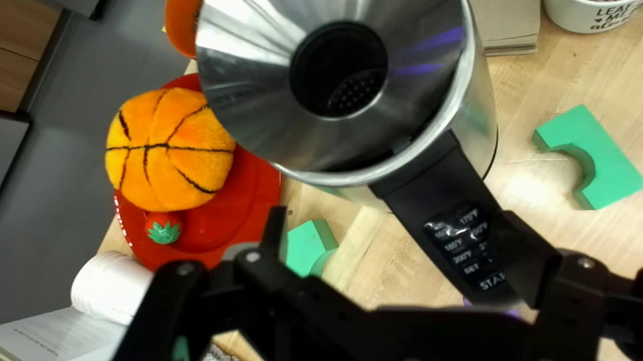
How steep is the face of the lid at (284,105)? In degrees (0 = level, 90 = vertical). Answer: 37 degrees
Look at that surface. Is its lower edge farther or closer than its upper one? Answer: Farther
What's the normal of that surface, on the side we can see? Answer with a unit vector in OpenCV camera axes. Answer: [0.01, 0.44, -0.90]
